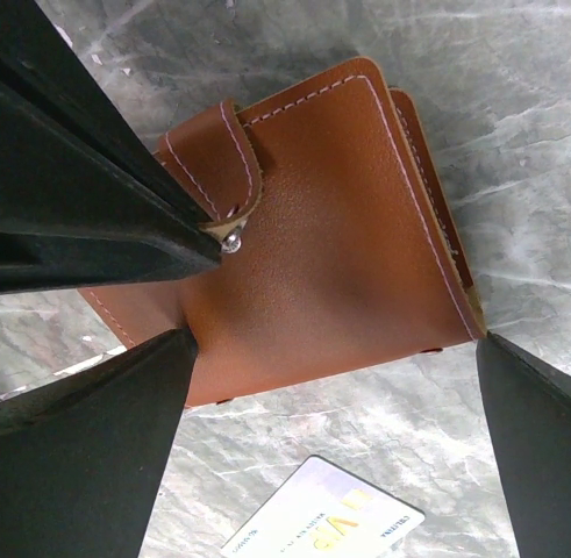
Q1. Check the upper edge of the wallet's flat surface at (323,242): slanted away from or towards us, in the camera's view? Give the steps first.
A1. Normal (right, down, forward): (-0.26, 0.50, -0.83)
Result: towards

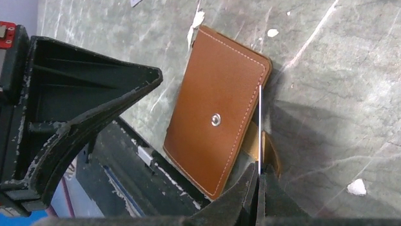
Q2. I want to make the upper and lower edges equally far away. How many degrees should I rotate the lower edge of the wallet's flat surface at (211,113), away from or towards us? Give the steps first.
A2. Normal (right, down, forward): (-0.77, -0.05, -0.64)
Result: turn it away from us by 4°

